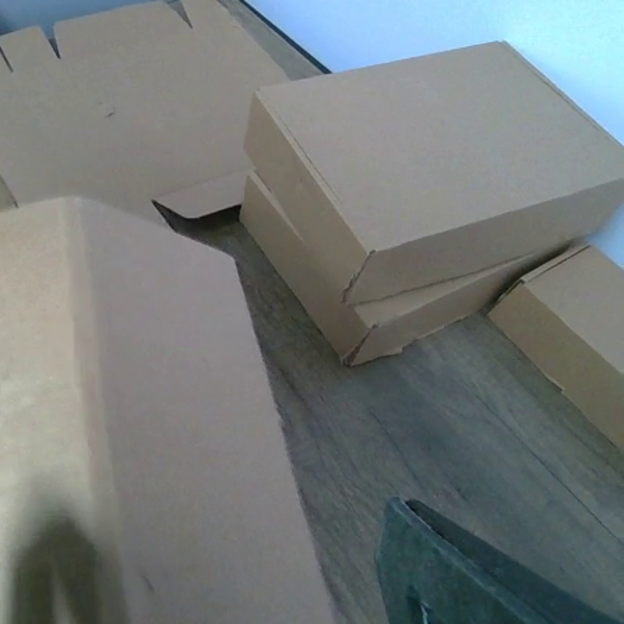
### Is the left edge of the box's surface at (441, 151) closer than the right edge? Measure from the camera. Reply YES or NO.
YES

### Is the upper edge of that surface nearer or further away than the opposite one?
Further away

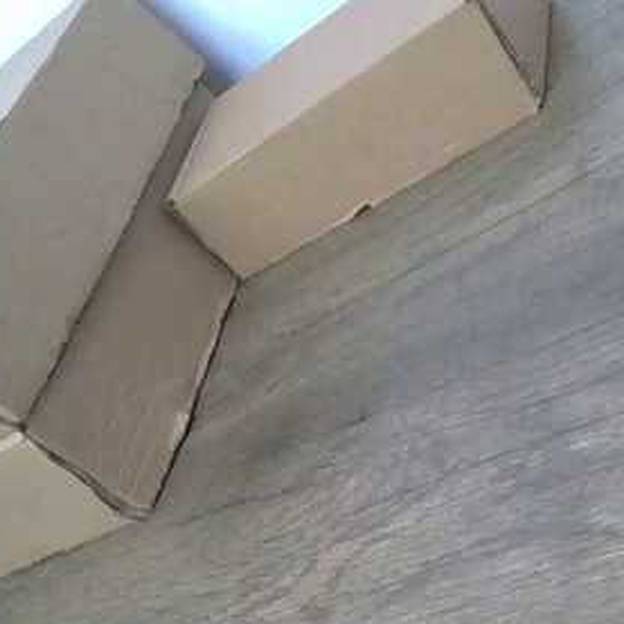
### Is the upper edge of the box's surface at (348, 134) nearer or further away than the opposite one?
Nearer

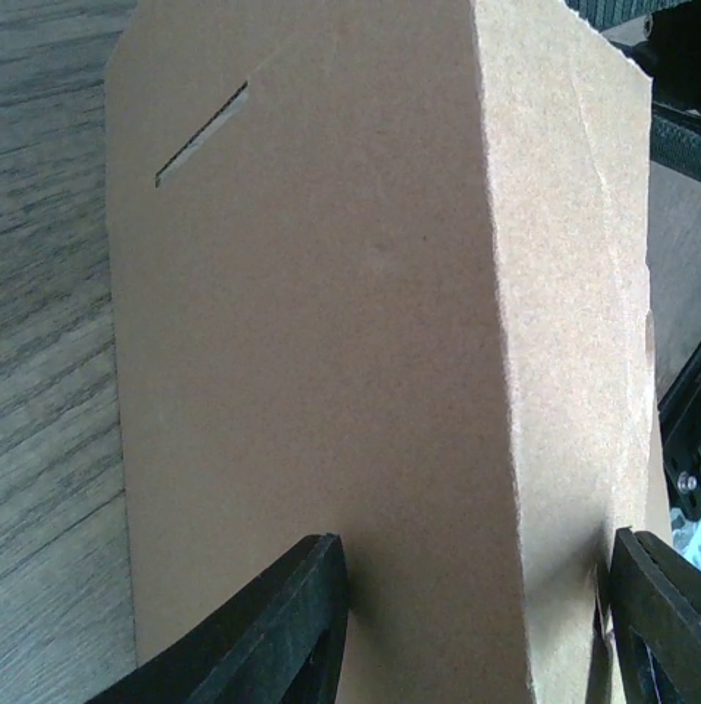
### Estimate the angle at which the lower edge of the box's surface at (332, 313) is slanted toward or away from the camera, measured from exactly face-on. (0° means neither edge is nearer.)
0 deg

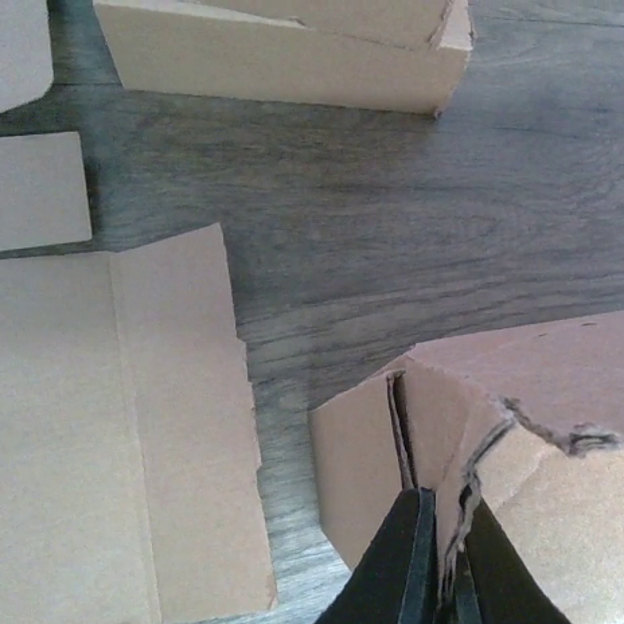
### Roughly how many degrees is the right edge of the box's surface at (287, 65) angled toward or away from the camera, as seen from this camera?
0 deg

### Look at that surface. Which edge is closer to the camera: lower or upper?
Upper

